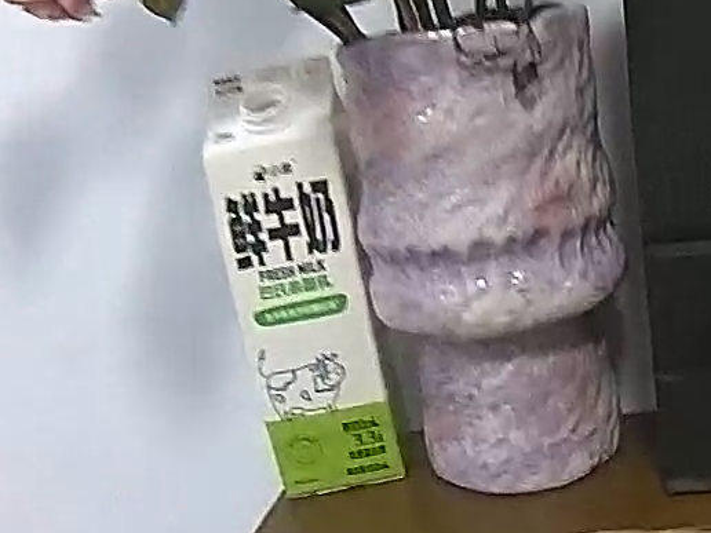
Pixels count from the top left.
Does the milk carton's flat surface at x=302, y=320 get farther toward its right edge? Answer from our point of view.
No.
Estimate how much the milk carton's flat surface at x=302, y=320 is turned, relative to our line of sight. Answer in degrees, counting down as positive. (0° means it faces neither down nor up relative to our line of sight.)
18
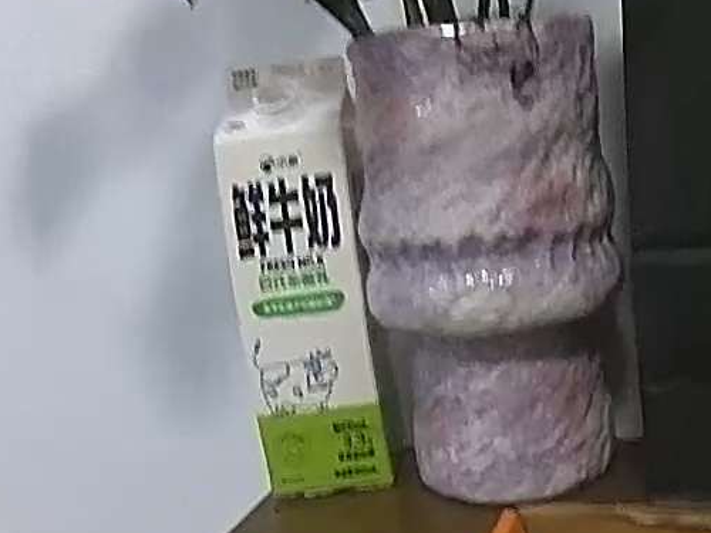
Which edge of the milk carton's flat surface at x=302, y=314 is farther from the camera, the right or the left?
Left.
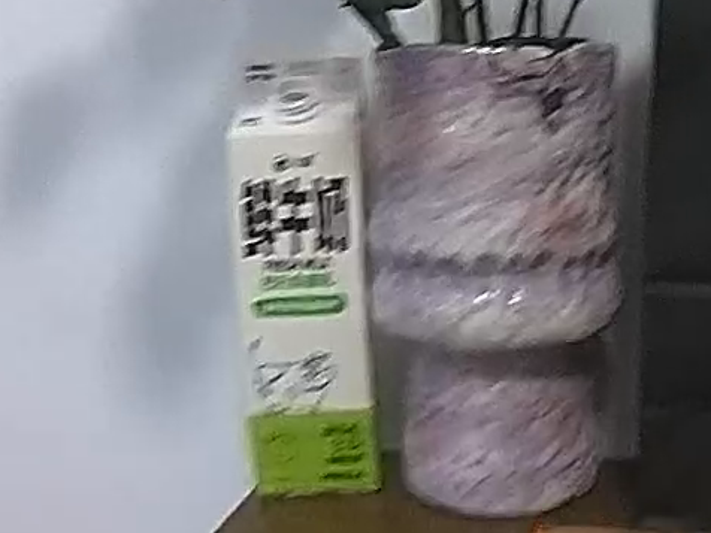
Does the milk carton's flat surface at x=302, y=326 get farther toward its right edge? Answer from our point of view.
No.
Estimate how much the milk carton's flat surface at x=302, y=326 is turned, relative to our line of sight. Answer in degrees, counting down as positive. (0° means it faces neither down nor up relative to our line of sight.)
14
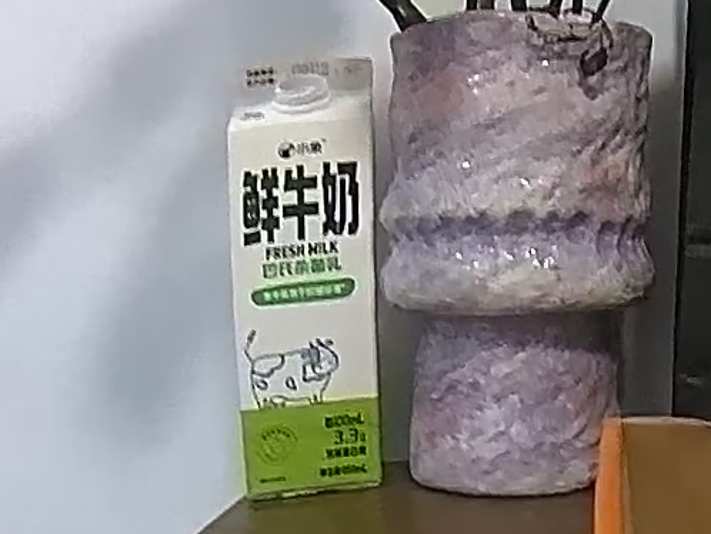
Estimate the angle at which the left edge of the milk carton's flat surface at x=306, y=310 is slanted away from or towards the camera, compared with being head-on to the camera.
Away by 4 degrees.
